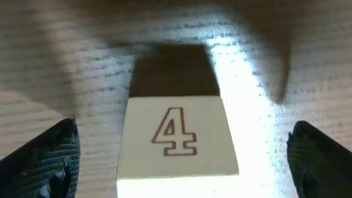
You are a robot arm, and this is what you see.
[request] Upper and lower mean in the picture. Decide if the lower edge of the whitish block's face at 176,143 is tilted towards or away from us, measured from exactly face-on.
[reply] Towards.
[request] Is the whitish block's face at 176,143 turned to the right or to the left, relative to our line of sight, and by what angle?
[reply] 1 deg right.
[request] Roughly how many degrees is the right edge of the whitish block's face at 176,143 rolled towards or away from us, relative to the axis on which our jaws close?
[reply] 1 deg away.
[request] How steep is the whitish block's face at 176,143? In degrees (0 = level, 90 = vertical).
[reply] 90 deg.
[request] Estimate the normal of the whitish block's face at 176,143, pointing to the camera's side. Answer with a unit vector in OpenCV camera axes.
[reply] x=0.02, y=-0.76, z=-0.65
